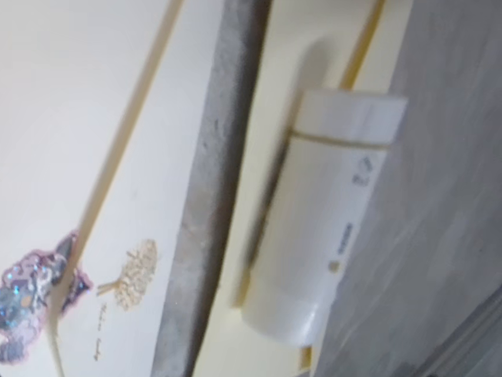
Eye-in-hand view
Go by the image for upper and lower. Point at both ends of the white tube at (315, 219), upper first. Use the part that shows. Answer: (357, 92) and (276, 340)
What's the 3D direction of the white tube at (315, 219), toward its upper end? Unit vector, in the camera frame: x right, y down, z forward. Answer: [0.23, -0.95, -0.22]
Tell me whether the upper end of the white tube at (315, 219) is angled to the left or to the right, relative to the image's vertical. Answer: Right
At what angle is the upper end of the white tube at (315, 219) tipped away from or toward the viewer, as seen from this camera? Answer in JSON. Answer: {"direction": "toward", "degrees": 15}
